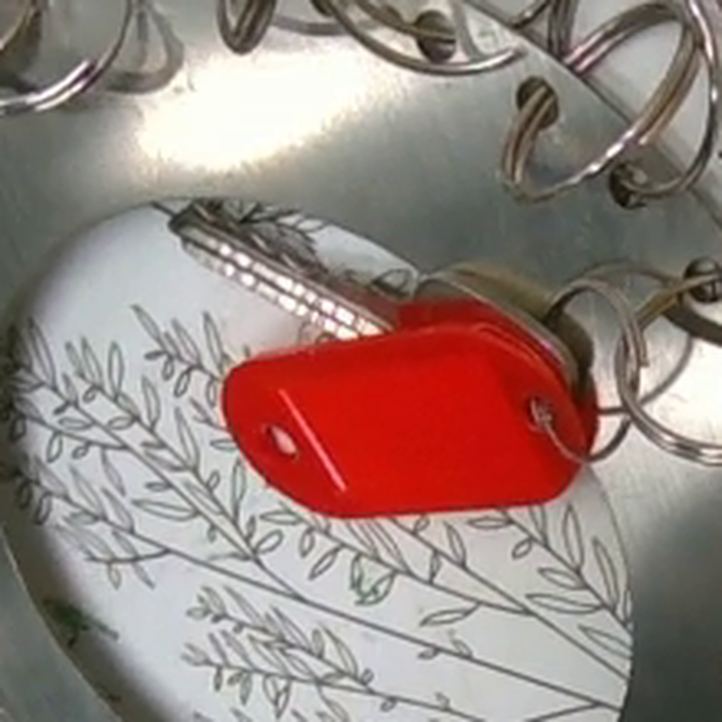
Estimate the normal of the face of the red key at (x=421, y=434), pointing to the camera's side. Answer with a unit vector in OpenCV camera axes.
[-0.47, 0.50, -0.73]
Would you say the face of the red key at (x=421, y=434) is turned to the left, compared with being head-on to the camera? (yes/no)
Yes
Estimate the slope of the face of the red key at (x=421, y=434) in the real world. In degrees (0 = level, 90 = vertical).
13 deg
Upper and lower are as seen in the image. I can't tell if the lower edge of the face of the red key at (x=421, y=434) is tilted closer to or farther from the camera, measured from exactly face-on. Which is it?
Farther
